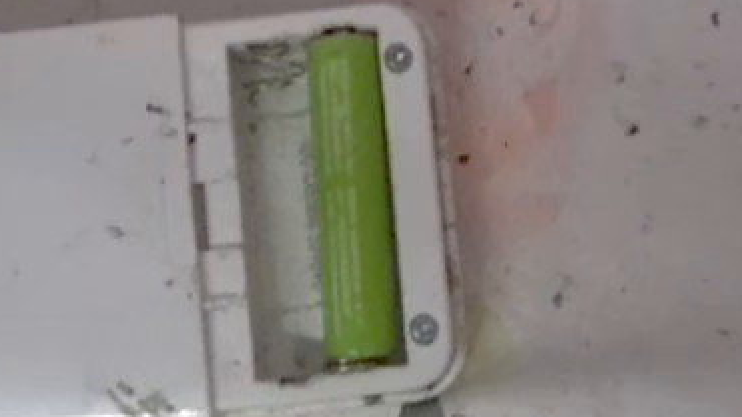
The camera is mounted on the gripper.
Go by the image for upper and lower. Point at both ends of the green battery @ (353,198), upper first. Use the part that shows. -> (339,32) and (367,365)
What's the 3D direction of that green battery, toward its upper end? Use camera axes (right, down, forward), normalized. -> x=-0.09, y=-0.99, z=0.04
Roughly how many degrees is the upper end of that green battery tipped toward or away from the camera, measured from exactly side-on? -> 3 degrees away
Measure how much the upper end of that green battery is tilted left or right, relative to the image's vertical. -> 5 degrees left
